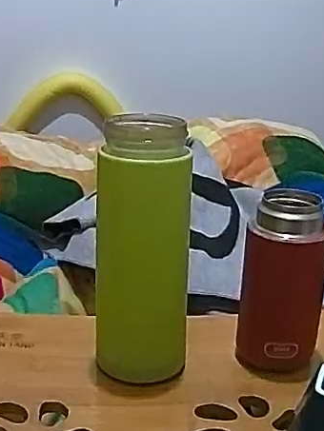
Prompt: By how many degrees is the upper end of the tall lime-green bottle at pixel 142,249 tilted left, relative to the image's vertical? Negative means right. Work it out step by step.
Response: Ends: upper 152,114; lower 134,383
Result: -4

